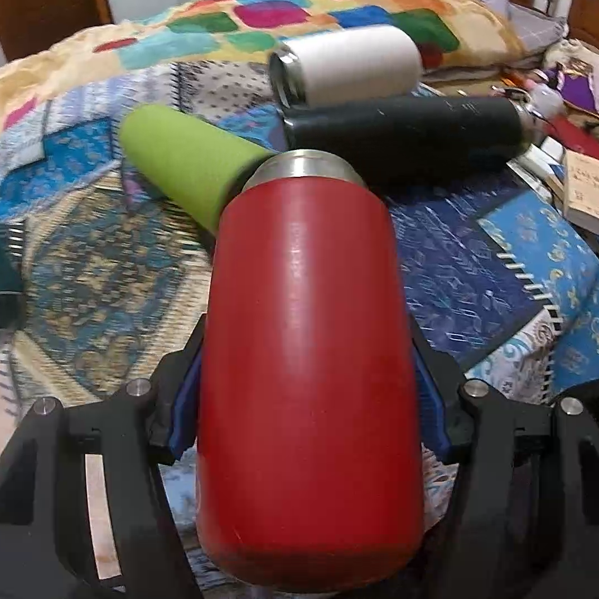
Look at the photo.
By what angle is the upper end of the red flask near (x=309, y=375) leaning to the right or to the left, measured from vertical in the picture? left by 1 degree
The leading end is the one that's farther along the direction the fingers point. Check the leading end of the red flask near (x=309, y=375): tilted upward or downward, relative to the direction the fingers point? up
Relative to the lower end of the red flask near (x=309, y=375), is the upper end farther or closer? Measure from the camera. farther
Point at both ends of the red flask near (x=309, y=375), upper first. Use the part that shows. (x=308, y=151) and (x=312, y=592)
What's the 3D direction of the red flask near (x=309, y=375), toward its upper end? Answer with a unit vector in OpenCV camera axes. [0.01, -0.92, 0.40]
